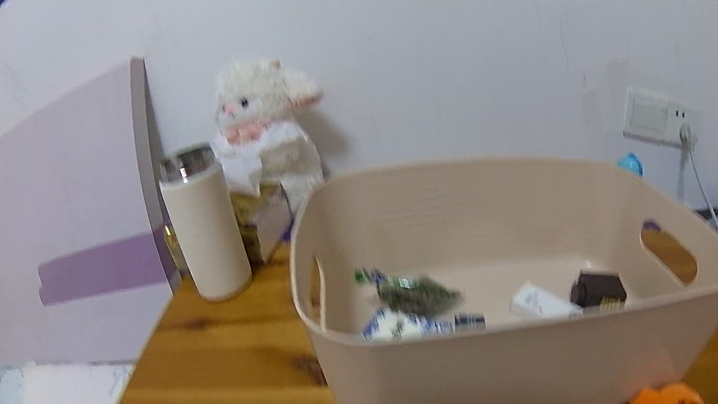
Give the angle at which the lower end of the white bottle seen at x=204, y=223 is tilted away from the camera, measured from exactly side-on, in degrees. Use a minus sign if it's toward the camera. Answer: 21
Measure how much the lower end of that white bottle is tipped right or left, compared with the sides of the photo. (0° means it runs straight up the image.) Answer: 18 deg right
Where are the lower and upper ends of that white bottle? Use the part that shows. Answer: x=230, y=297 and x=184, y=149
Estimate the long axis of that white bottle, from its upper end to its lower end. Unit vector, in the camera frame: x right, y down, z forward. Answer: x=0.11, y=0.91, z=0.39
